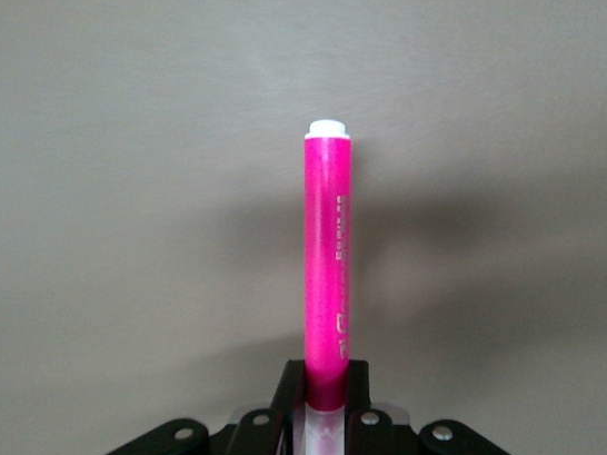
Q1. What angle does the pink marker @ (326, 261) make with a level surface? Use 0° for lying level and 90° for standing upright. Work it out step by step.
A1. Ends: lower (327, 410); upper (325, 120)
Axis, upper to lower (right, down, forward): [0.01, 0.98, 0.18]
Up: [-0.10, 0.20, -0.97]
Result: 1°

